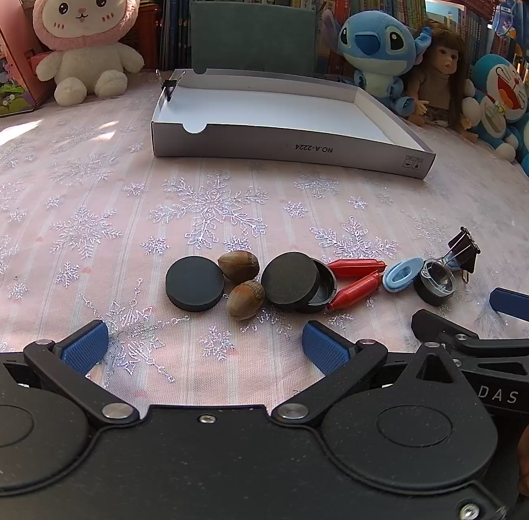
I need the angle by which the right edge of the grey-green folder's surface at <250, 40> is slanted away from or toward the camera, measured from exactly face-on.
Away from the camera by 9 degrees
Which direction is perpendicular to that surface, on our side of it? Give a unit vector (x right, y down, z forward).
[0.18, 0.58, -0.80]
